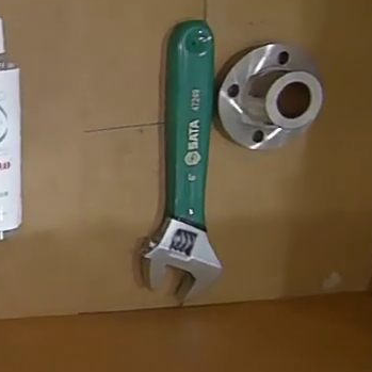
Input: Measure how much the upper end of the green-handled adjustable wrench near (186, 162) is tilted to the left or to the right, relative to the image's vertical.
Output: 1 degree right
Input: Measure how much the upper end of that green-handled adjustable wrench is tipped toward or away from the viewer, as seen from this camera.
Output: 12 degrees toward
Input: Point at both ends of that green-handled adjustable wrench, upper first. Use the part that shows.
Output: (186, 21) and (180, 301)
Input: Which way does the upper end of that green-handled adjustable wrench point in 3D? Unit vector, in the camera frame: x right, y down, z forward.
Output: [0.02, -0.97, -0.23]
